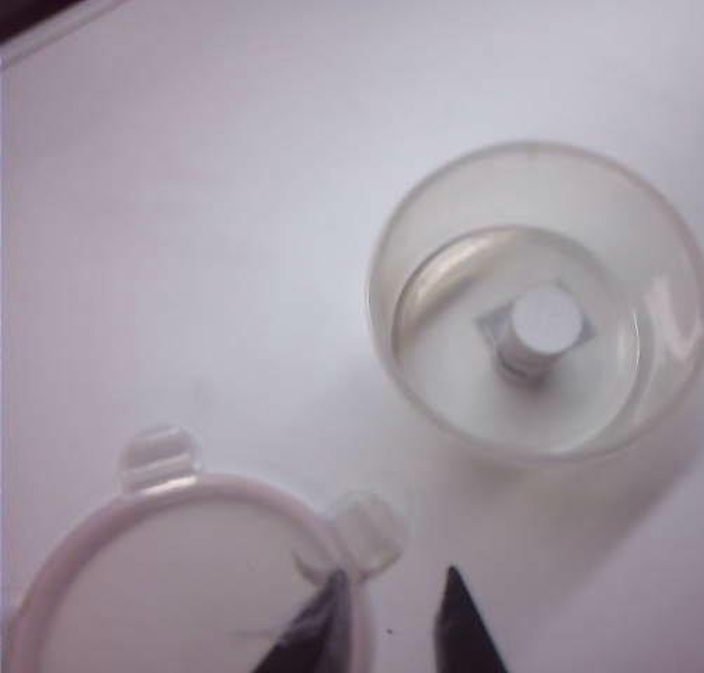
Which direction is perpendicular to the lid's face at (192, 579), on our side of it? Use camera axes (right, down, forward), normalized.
[-0.09, -0.26, -0.96]
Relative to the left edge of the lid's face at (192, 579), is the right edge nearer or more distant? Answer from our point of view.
nearer
